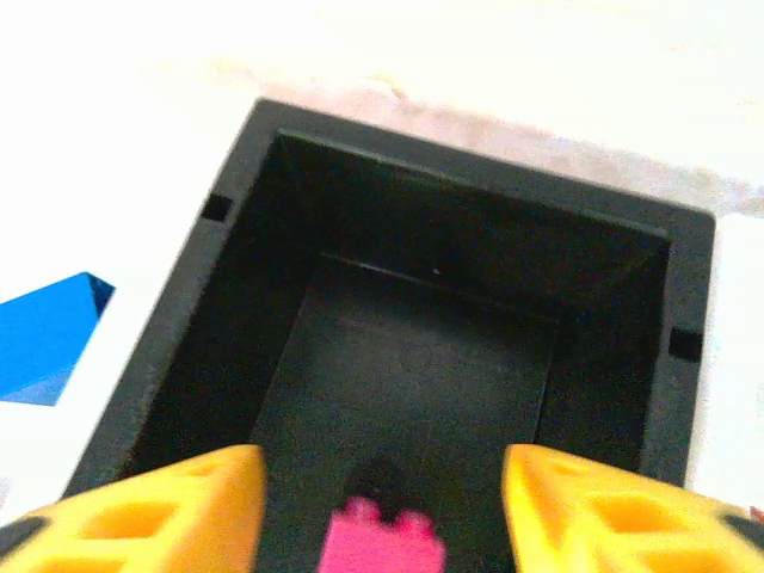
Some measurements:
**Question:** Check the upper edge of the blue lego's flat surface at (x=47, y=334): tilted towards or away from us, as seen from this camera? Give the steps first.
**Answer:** Normal (right, down, forward): [-0.02, -0.32, -0.95]
Result: Away.

